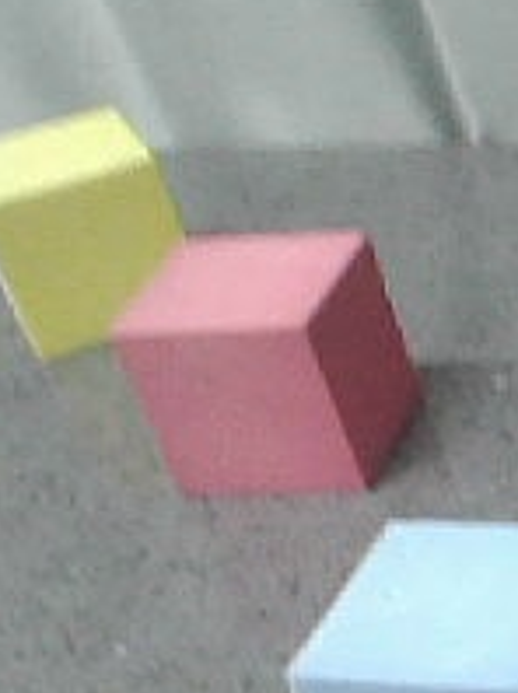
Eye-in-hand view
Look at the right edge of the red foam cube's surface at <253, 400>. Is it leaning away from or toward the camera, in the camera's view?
Toward
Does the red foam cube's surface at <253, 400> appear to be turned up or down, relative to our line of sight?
Down
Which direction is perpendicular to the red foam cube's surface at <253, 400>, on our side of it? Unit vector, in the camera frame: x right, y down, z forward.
x=-0.35, y=0.53, z=-0.77
